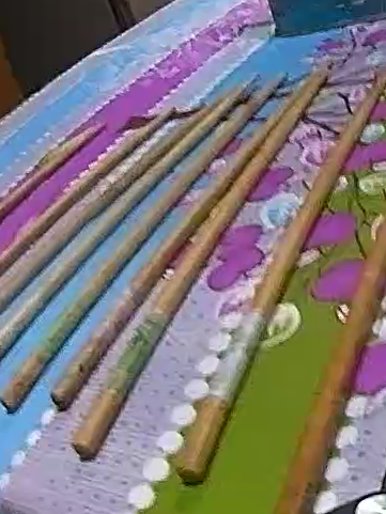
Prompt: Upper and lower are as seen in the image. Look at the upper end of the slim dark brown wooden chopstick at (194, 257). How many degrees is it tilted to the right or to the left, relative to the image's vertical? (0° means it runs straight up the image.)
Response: 32° right

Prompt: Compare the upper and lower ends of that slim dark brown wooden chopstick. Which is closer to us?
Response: Lower

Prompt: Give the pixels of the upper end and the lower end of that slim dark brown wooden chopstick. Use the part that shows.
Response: (325, 68) and (81, 456)

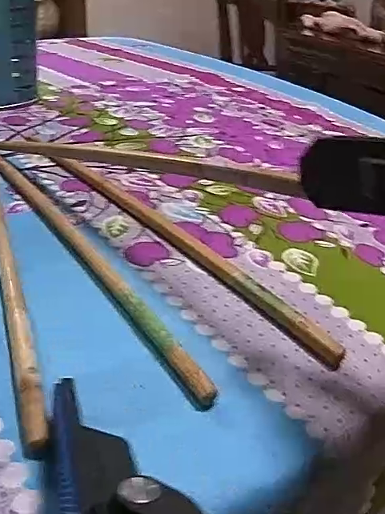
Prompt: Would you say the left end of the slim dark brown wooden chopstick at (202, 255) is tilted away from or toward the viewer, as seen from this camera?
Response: Away

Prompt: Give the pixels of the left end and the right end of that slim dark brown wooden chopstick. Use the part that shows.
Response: (55, 154) and (341, 363)

